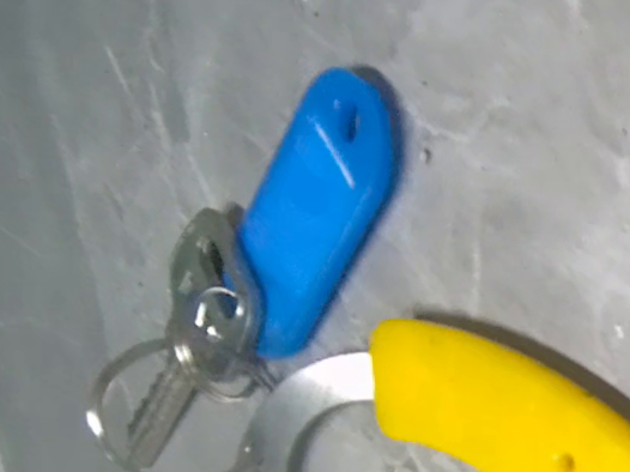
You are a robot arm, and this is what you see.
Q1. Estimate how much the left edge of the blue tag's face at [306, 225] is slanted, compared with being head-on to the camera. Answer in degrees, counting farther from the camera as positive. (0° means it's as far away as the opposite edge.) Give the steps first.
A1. Normal (right, down, forward): [-0.86, -0.07, -0.51]
Result: 60

